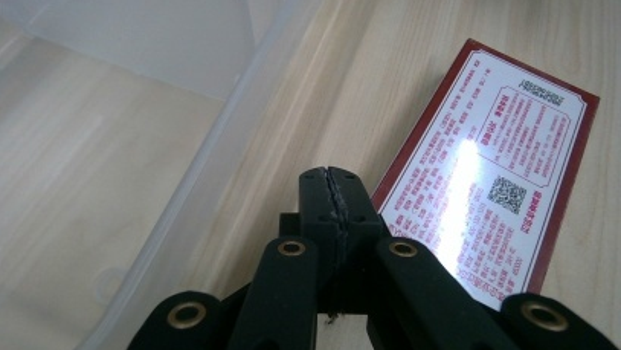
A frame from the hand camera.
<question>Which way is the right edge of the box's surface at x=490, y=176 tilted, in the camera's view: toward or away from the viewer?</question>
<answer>Away from the viewer.</answer>
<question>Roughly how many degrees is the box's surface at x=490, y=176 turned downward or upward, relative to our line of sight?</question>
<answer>Upward by 29°.</answer>
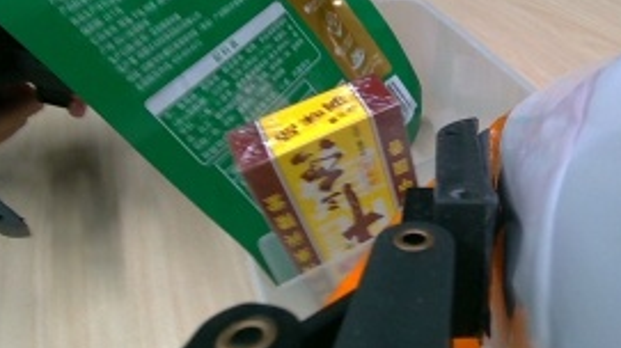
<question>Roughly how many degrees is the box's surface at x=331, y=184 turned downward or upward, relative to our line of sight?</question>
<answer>Downward by 42°.</answer>
